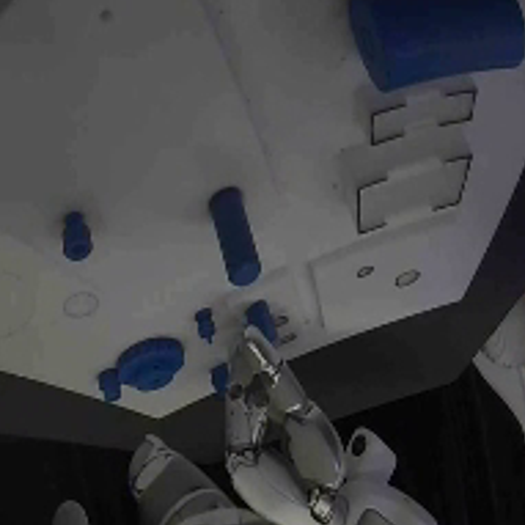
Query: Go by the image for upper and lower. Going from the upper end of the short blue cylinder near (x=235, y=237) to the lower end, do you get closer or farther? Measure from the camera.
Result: Closer.
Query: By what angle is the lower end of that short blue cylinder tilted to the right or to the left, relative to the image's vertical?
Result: 15° to the right.
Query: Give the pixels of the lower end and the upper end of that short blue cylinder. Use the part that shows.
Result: (x=248, y=284) and (x=221, y=190)
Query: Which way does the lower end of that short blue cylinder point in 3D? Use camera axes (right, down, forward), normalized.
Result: x=0.27, y=0.85, z=-0.44
